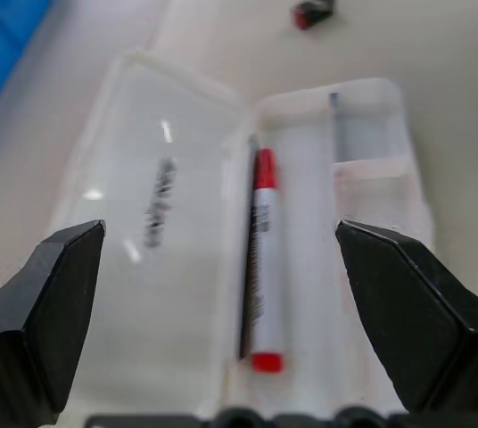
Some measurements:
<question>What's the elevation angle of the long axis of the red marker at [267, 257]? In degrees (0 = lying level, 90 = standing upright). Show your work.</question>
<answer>Ends: lower [268, 372]; upper [266, 149]
Axis, upper to lower (right, down, forward): x=-0.03, y=0.88, z=-0.47
Up: x=-0.14, y=-0.46, z=-0.88
Result: 1°</answer>
